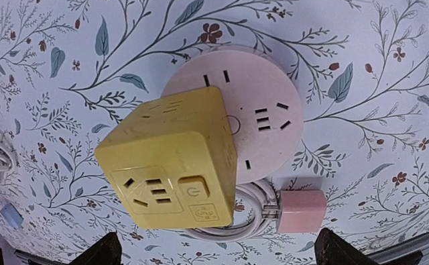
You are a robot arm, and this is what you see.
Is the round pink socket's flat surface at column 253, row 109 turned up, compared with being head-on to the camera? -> No
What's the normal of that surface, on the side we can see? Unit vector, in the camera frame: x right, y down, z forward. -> (-0.12, 0.45, -0.89)
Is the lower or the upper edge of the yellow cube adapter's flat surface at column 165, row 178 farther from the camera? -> Lower
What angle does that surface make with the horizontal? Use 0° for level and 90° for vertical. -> 1°
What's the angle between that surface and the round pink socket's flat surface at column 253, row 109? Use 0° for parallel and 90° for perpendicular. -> 1°
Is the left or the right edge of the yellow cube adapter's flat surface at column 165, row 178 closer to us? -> Right
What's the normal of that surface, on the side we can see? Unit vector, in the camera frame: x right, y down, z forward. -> (-0.12, 0.47, -0.88)
